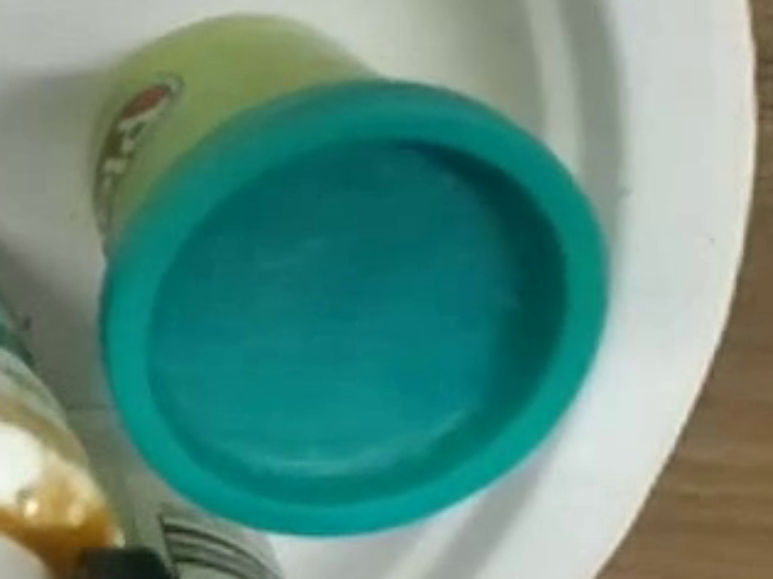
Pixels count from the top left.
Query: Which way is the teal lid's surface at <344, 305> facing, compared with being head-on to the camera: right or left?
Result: right
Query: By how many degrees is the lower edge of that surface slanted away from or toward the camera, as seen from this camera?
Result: 24° away from the camera
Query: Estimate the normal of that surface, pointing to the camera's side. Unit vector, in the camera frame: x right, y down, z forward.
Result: (0.29, 0.39, -0.88)
